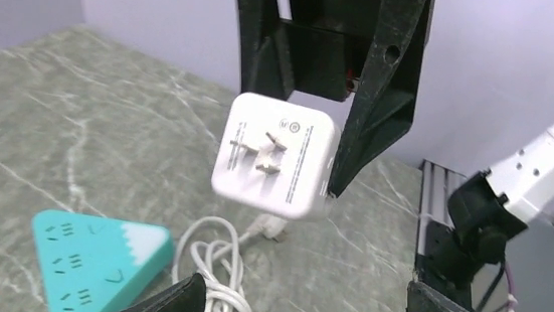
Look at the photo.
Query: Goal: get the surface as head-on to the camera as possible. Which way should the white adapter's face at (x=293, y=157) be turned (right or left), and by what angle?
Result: turn it right by 17 degrees
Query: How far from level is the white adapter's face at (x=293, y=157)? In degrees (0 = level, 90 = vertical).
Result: 55 degrees
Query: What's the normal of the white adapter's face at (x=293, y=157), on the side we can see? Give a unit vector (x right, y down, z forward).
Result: (-0.33, -0.17, -0.93)
